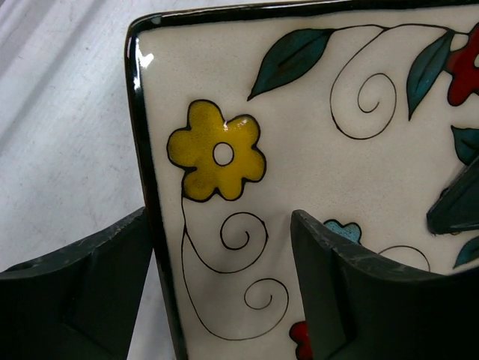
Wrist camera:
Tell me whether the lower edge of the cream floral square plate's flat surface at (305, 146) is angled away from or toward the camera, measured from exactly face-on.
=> Away from the camera.
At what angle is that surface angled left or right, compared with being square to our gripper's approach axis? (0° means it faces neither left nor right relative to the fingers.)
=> Right by 14°.
